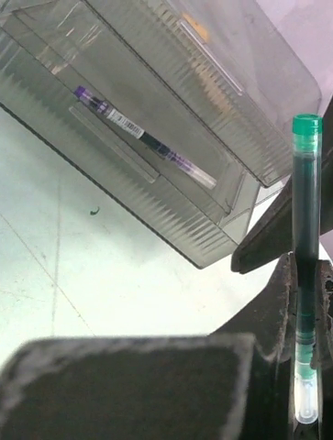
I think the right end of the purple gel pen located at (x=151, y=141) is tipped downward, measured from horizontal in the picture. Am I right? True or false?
true
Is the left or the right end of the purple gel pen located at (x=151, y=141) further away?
right
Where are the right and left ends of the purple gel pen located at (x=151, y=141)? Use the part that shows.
(x=214, y=186) and (x=76, y=89)
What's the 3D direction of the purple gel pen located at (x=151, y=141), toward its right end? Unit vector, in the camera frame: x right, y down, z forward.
(0.78, 0.47, 0.41)
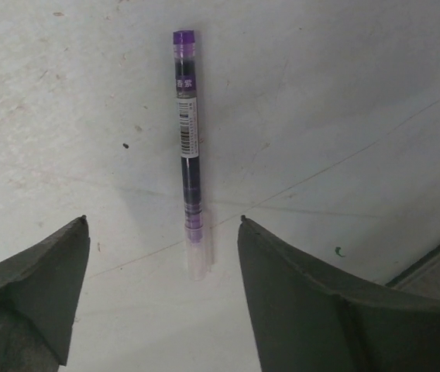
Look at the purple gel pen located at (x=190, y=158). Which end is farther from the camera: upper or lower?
lower
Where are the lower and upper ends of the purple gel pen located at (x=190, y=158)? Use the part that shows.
(x=197, y=279) and (x=181, y=30)
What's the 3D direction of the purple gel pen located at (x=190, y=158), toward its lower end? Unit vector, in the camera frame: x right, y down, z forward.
(0.01, 0.87, 0.50)
